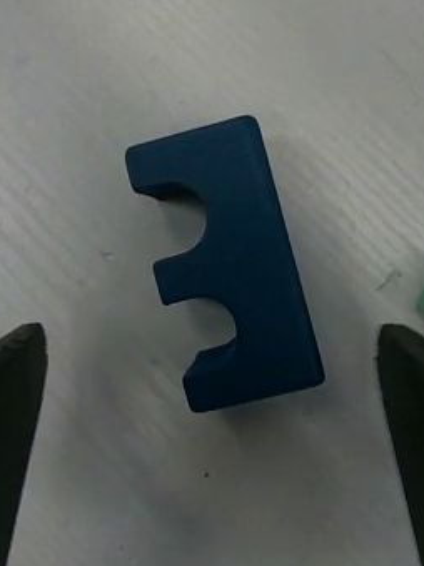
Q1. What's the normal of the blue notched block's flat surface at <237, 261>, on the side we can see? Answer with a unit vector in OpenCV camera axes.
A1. (-0.14, 0.07, -0.99)

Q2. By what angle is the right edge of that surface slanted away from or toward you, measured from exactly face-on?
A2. Toward by 6 degrees

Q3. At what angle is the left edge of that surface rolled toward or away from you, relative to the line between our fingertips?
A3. Away by 7 degrees

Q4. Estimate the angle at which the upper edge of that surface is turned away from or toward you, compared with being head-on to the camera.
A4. Toward by 2 degrees

